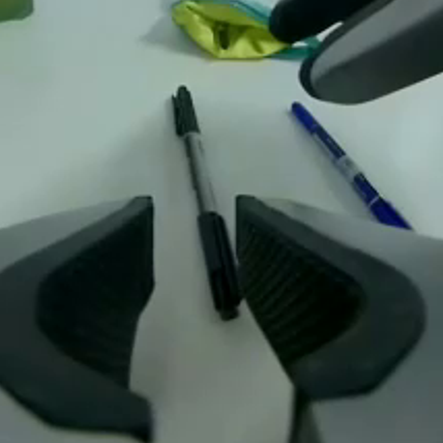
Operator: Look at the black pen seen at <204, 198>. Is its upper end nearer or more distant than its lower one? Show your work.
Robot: Ends: upper <178, 88>; lower <234, 318>
Axis, lower to upper (right, down, forward): x=-0.23, y=-0.86, z=0.46
Result: More distant.
